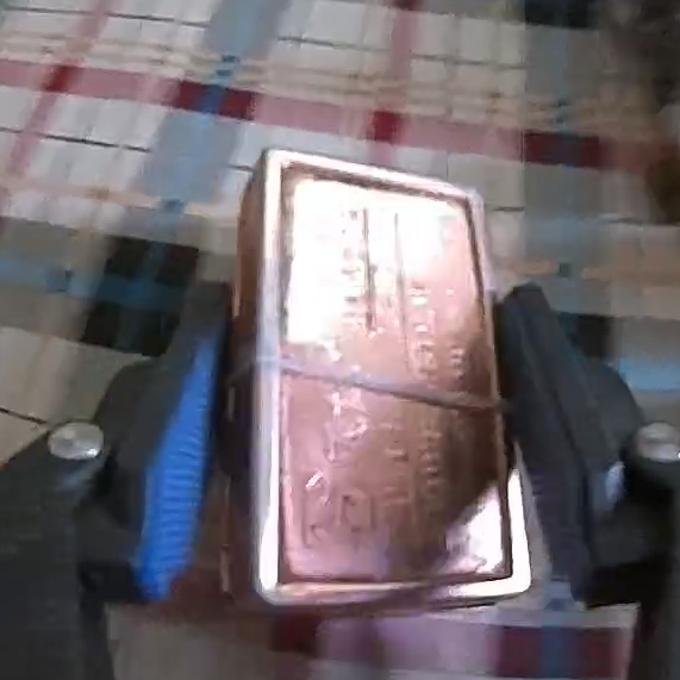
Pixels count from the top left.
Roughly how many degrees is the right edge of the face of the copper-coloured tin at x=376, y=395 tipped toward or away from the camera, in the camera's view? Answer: 22 deg away from the camera
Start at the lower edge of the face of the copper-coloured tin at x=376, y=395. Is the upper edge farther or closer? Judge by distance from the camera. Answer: farther
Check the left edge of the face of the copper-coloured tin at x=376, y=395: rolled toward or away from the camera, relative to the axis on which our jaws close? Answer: toward the camera
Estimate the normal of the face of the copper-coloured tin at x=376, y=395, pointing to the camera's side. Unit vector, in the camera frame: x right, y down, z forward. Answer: [0.33, -0.34, -0.88]
